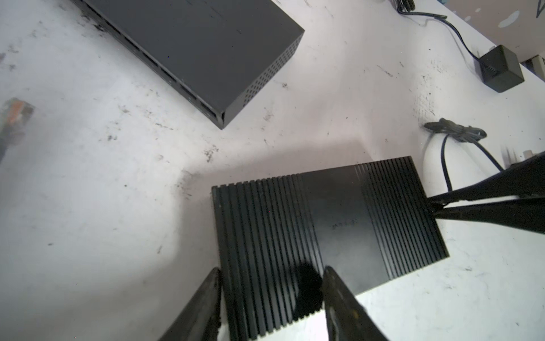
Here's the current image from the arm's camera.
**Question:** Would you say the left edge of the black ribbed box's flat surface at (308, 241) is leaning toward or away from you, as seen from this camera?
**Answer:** Toward me

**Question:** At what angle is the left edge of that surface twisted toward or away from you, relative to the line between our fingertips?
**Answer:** 15° toward me

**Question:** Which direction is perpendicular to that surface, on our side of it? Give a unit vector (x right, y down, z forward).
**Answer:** (0.27, -0.32, -0.91)

